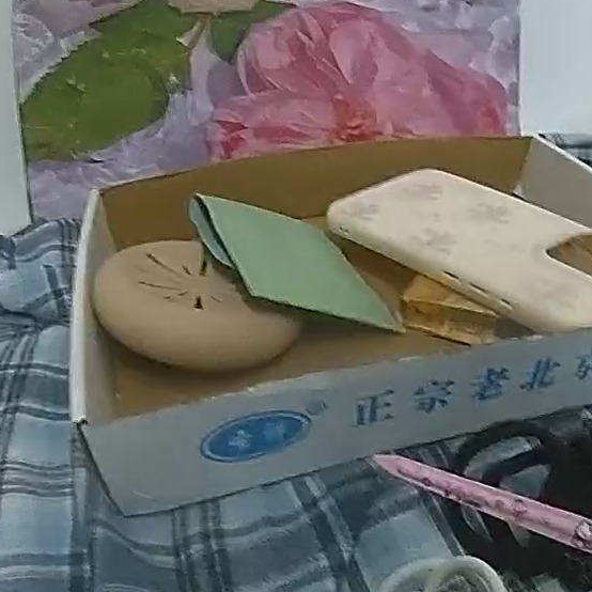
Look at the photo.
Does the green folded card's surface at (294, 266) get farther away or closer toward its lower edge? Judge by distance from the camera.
Closer.
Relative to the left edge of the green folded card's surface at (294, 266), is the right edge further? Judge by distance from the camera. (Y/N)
Y
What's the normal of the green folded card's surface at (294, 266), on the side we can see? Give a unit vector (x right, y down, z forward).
x=0.41, y=-0.82, z=-0.39
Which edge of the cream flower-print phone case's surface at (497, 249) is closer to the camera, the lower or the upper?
Lower.
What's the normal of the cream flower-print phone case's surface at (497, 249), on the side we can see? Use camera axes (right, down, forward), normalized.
x=-0.16, y=-0.84, z=-0.51
